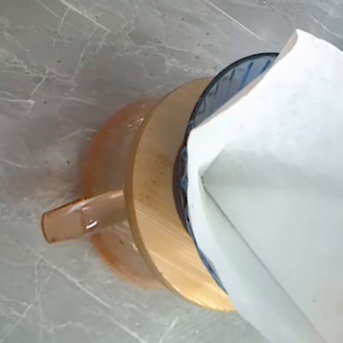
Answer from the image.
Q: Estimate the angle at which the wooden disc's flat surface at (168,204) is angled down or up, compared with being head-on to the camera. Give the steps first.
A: Normal (right, down, forward): x=0.36, y=-0.09, z=-0.93
Result: 3 degrees up
